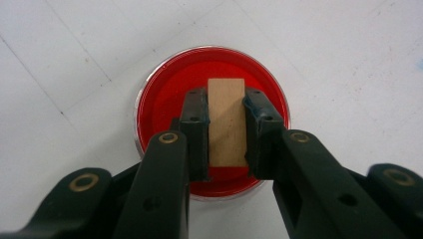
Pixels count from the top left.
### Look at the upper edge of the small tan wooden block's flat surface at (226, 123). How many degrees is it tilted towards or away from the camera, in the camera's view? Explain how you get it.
Normal (right, down, forward): x=-0.05, y=-0.03, z=-1.00
Result: 1 degree away.

